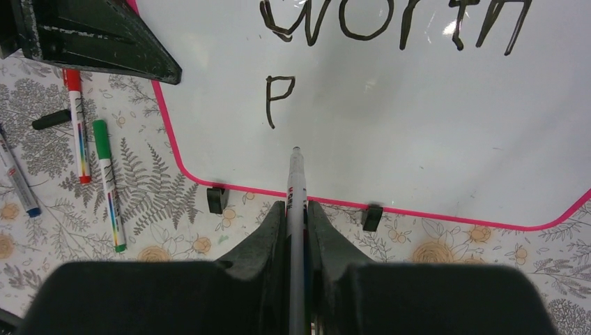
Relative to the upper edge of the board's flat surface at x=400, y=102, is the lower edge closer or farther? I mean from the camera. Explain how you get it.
Normal (right, down, forward): [-0.17, 0.66, -0.73]
Result: Farther.
